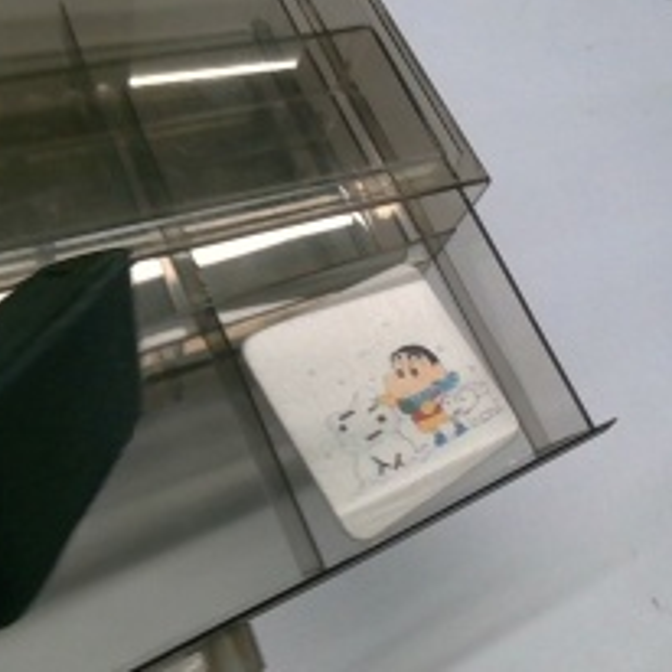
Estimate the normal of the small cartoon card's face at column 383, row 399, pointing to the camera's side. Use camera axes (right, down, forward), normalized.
x=0.25, y=-0.36, z=-0.90

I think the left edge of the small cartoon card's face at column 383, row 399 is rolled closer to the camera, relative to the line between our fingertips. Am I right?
yes

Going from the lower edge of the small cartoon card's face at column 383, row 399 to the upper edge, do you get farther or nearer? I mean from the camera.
farther

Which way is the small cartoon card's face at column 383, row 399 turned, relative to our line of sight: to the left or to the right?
to the right

